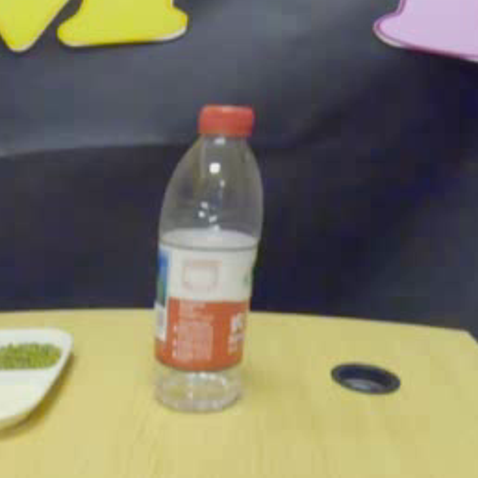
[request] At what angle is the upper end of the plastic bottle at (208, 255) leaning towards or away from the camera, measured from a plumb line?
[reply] 5° away from the camera.
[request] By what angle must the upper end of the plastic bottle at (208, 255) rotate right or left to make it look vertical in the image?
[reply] Turn it 6° left.
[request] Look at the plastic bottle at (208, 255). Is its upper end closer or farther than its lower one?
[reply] Closer.
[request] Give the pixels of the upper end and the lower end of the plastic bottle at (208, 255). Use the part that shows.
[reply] (228, 105) and (197, 410)
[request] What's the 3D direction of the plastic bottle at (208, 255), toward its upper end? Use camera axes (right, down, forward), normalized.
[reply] x=0.08, y=-0.99, z=-0.11
